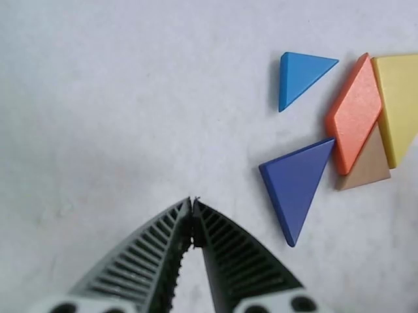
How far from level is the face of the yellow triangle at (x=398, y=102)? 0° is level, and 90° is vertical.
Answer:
2°
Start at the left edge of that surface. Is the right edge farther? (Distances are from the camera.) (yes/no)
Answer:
yes
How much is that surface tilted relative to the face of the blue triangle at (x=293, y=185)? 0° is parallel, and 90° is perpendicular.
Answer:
1°
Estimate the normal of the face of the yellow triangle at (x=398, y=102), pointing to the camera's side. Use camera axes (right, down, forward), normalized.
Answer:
[0.19, -0.07, -0.98]
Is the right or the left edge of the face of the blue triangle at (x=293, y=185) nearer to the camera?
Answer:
left
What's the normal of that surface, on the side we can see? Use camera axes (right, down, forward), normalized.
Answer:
[0.20, -0.07, -0.98]
